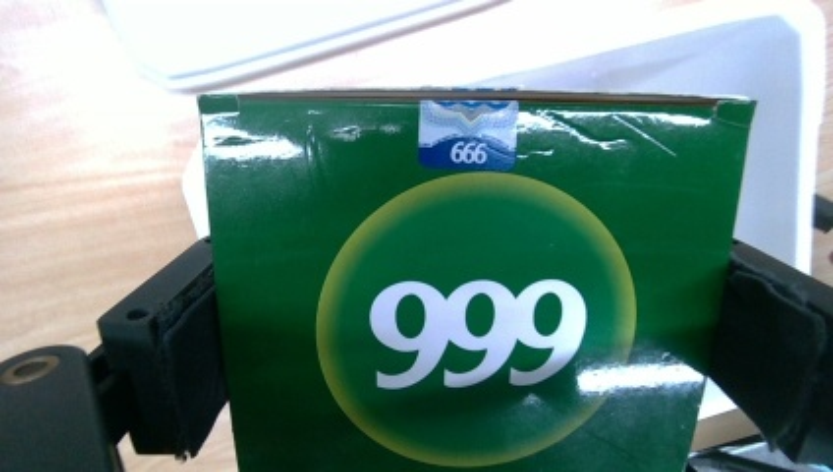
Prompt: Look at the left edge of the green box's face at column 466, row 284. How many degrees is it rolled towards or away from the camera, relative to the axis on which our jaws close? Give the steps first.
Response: Normal (right, down, forward): x=0.05, y=0.25, z=-0.97
Line between the fingertips: x=1.00, y=0.00, z=0.00
Result: 3° towards the camera

